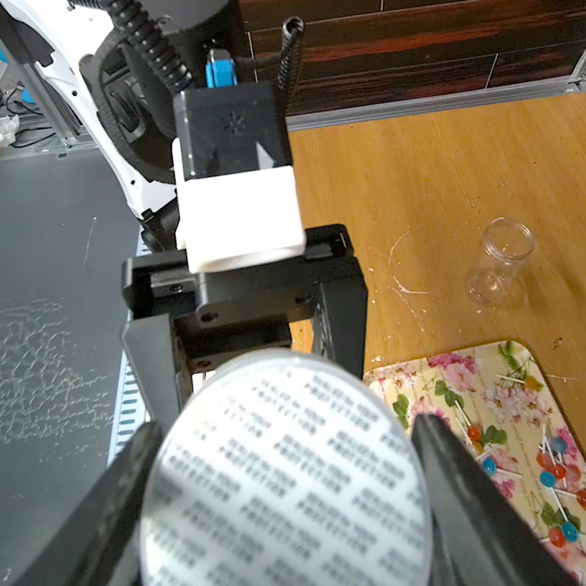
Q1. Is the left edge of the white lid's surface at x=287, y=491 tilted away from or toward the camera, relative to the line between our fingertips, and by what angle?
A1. 2° toward.

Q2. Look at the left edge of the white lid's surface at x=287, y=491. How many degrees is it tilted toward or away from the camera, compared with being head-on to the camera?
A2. 3° toward.

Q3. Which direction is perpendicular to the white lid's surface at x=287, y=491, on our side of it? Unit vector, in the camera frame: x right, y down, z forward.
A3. [0.06, -0.19, -0.98]

